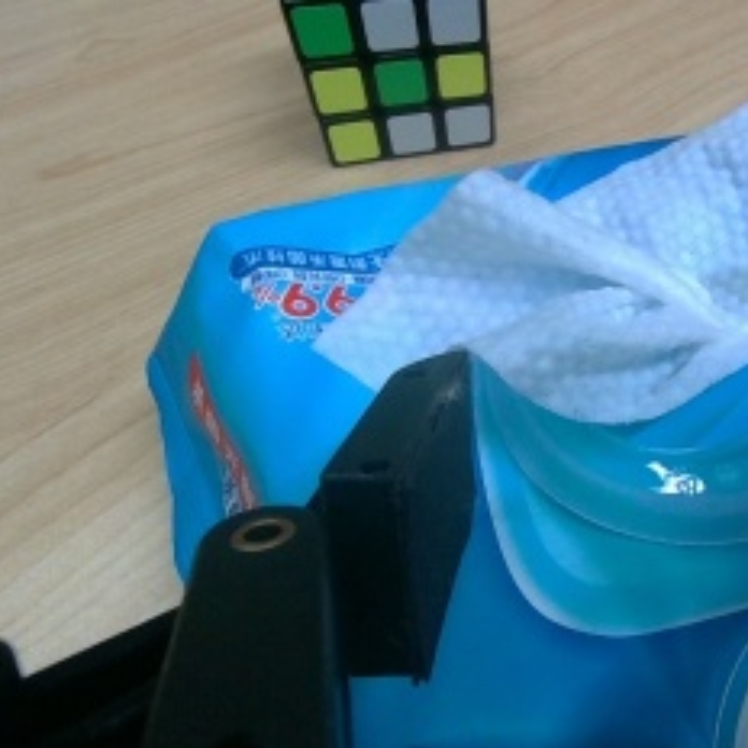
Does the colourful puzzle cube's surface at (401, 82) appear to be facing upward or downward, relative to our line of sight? down
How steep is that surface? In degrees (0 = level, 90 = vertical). 89°
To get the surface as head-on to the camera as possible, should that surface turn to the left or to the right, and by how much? turn it 6° left
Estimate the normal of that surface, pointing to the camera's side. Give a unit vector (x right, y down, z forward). (0.10, 0.82, -0.57)
